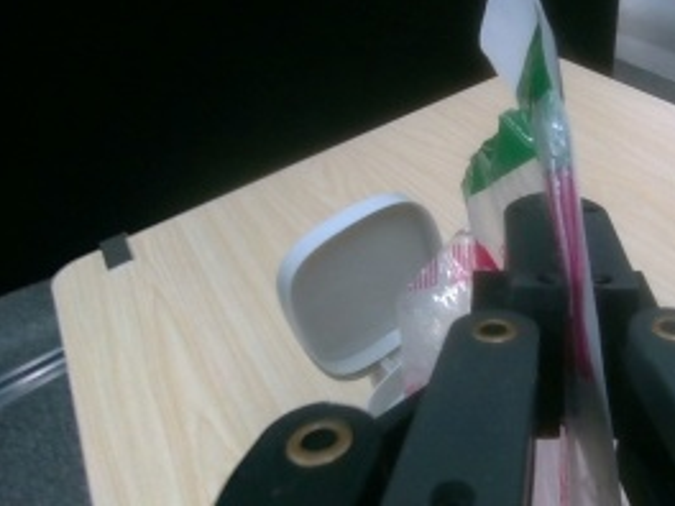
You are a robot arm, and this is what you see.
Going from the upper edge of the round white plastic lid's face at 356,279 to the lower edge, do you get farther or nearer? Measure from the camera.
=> farther
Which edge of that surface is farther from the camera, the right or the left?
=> the right edge
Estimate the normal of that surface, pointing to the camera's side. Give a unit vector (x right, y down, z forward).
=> [0.53, 0.49, -0.69]
